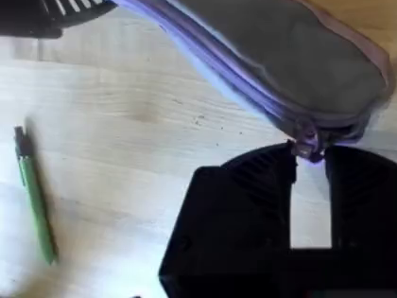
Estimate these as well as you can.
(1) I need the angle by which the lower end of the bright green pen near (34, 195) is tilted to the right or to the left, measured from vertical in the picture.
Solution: right by 13°
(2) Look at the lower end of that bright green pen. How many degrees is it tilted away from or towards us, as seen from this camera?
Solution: away by 3°
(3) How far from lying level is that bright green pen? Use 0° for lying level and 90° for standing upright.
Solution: 1°
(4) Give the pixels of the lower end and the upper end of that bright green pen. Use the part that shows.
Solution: (51, 264) and (18, 126)
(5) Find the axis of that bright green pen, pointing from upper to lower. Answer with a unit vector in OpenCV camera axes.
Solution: [0.22, 0.98, 0.03]
